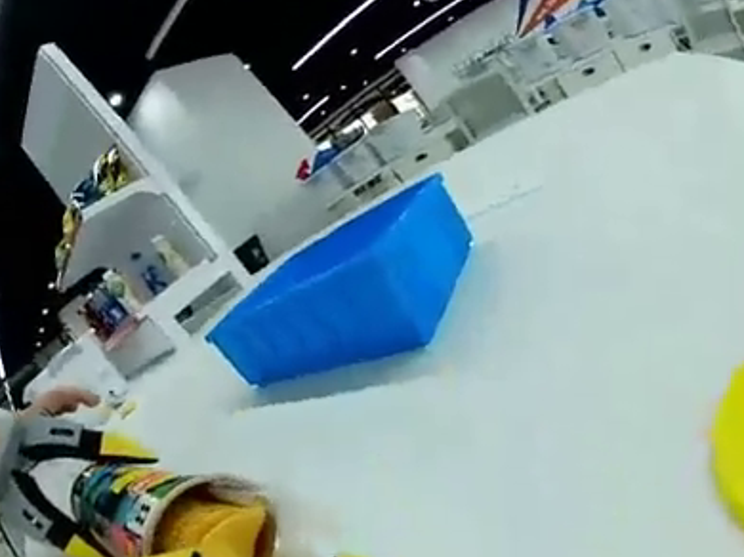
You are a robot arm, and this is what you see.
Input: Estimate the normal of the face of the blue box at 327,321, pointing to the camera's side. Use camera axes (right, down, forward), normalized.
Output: x=-0.34, y=0.56, z=-0.75
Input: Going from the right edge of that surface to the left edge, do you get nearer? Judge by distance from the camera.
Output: No.
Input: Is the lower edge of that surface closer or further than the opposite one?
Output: Further.
